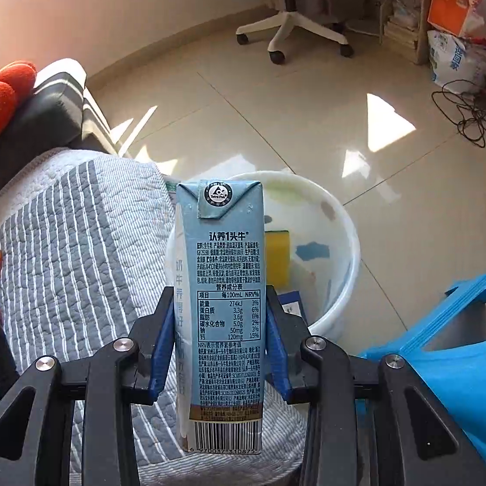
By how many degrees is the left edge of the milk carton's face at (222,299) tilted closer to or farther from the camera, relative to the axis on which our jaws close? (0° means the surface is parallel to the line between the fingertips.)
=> 0°.
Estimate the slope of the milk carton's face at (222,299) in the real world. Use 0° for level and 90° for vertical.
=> 23°.
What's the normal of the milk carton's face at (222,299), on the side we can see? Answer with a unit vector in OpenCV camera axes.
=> [0.09, -0.14, -0.99]
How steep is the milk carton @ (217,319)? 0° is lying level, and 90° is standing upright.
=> 17°.
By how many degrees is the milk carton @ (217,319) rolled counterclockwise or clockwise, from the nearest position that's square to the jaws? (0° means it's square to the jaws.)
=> Counterclockwise by 1°.
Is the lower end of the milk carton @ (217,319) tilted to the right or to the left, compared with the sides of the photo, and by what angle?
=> To the right by 1°.
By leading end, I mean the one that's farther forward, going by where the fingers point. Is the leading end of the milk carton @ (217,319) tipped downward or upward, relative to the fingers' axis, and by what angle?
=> Upward by 63°.
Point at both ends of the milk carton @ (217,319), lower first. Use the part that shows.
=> (220,455) and (215,180)
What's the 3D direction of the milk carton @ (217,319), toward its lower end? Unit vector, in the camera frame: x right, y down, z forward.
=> [0.03, 0.99, -0.14]
